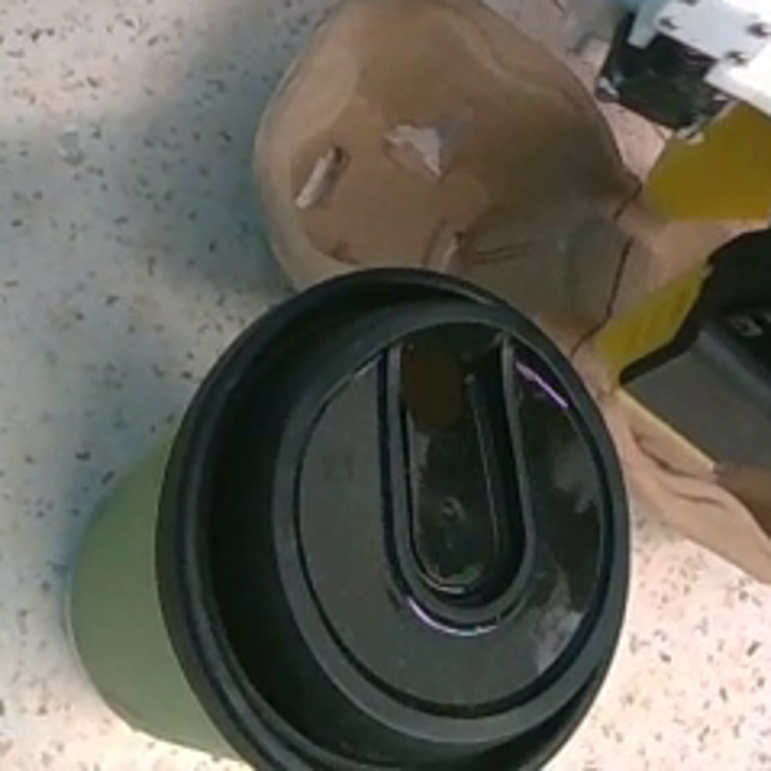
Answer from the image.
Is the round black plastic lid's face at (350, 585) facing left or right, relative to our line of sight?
right

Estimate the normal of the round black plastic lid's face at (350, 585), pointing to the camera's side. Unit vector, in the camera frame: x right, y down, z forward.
(0.49, -0.19, -0.85)

